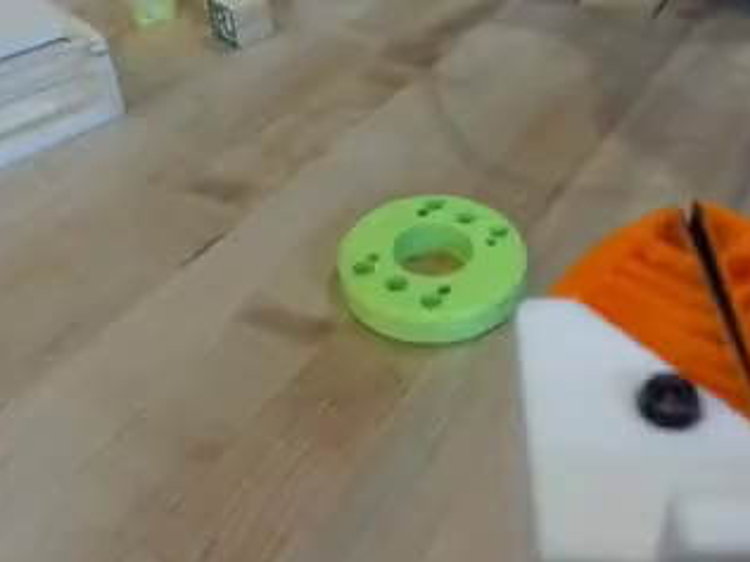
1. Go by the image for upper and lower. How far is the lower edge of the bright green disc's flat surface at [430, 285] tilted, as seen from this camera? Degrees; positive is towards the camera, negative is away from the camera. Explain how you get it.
Normal (right, down, forward): x=-0.05, y=-0.72, z=-0.69
Result: 45
